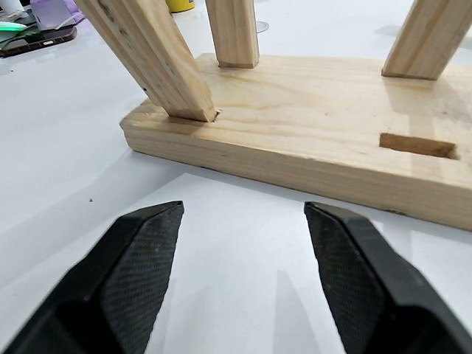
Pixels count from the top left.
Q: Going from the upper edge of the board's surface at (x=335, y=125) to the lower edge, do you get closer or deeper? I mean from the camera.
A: closer
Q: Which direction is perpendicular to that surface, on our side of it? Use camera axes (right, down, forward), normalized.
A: x=-0.13, y=-0.68, z=-0.72
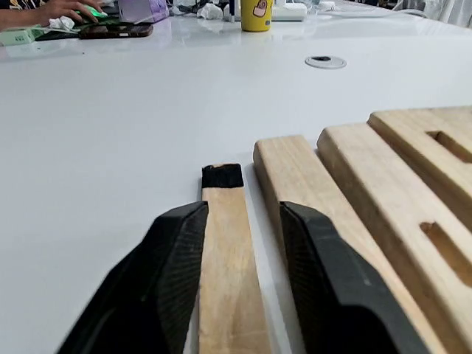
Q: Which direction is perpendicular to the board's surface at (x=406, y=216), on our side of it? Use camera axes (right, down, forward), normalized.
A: x=-0.03, y=-0.76, z=-0.65
